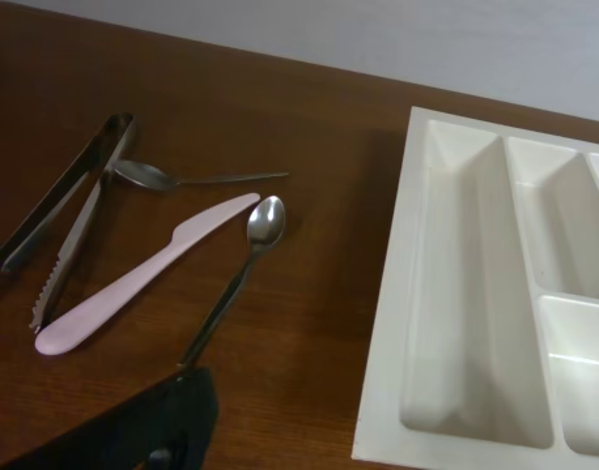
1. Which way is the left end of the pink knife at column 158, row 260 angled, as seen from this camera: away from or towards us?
towards
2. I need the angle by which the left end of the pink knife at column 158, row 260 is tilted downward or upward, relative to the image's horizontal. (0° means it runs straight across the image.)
down by 39 deg
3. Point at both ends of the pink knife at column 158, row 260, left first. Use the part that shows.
column 42, row 354 and column 250, row 186
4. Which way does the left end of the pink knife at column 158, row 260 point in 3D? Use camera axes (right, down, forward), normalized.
[-0.50, 0.58, -0.65]
